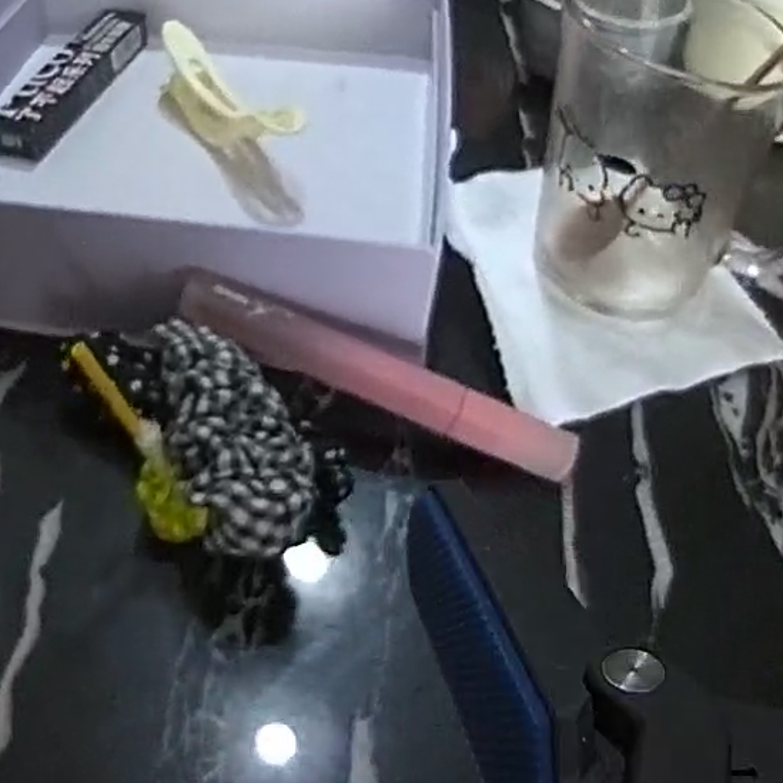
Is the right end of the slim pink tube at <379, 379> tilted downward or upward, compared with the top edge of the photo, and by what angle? Downward by 24°
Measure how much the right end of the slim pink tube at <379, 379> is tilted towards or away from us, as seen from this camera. Away from us by 4°
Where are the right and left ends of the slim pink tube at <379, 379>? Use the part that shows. <575, 467> and <182, 290>
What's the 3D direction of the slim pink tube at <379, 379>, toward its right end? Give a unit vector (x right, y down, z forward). x=0.91, y=0.41, z=0.08
